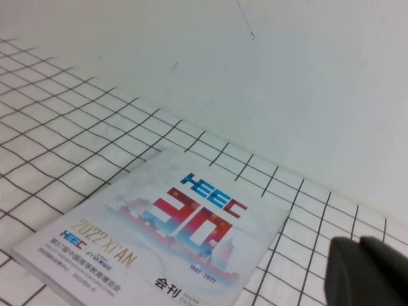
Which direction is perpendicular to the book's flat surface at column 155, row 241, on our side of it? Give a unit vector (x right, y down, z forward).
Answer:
[0.28, -0.79, -0.54]
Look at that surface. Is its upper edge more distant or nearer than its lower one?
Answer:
more distant
